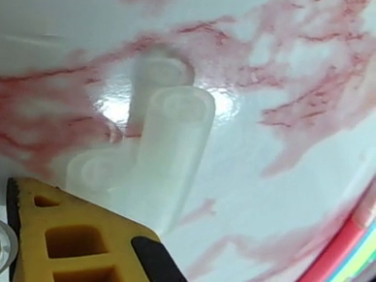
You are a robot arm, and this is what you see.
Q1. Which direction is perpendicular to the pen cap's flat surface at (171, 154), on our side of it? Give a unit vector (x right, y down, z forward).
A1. x=0.39, y=0.63, z=-0.67

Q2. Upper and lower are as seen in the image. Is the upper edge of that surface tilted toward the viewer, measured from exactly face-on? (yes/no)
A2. Yes

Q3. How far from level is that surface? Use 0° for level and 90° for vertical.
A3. 0°

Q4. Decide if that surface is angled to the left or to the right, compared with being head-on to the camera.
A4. To the right

